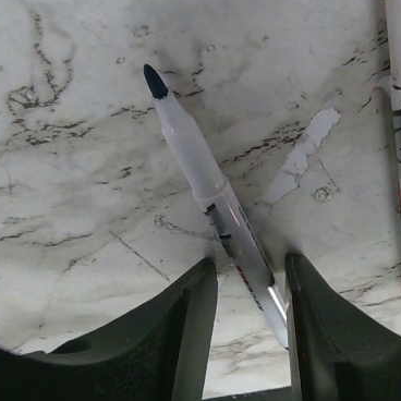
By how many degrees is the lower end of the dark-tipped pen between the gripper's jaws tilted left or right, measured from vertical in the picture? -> 28° right.
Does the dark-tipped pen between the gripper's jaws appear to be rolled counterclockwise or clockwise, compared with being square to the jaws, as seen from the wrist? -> Counterclockwise.
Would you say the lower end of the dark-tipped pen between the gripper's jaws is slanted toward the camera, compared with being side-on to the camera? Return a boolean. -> False
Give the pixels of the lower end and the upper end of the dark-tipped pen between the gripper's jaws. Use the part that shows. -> <295, 344> and <146, 64>
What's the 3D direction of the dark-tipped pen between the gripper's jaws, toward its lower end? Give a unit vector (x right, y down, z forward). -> (0.38, 0.68, 0.63)
